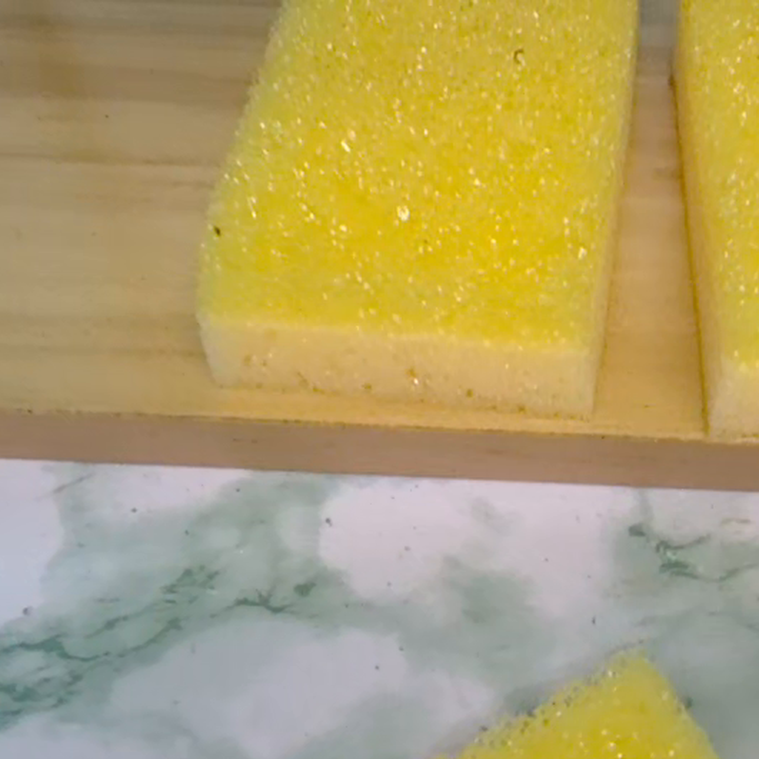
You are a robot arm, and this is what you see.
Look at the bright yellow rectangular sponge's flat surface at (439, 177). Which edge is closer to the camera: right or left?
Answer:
Right
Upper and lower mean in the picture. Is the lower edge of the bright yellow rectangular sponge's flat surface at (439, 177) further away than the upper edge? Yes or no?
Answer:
No
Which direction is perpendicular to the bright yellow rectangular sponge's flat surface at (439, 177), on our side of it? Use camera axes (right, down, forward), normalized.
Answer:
x=-0.16, y=-0.71, z=-0.68
